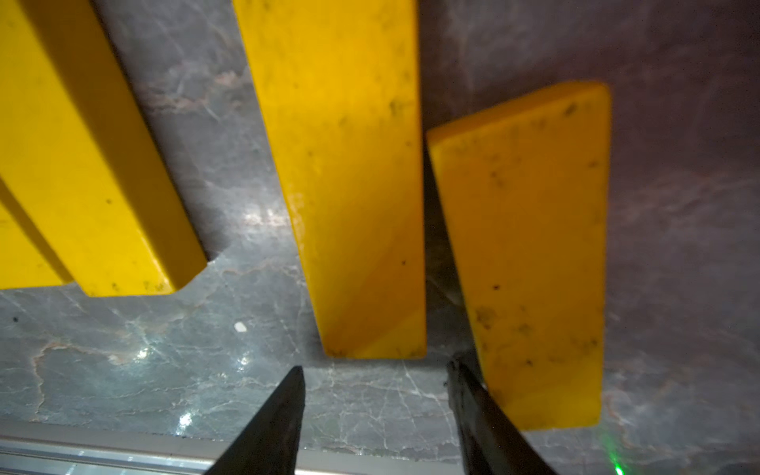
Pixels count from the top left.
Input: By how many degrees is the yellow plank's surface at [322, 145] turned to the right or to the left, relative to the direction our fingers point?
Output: Left by 1 degree.
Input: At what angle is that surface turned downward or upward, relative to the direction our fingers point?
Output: 0 degrees.
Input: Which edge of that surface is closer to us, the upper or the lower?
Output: Upper.
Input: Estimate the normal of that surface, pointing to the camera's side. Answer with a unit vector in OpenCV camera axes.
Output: (-0.01, 0.47, -0.89)
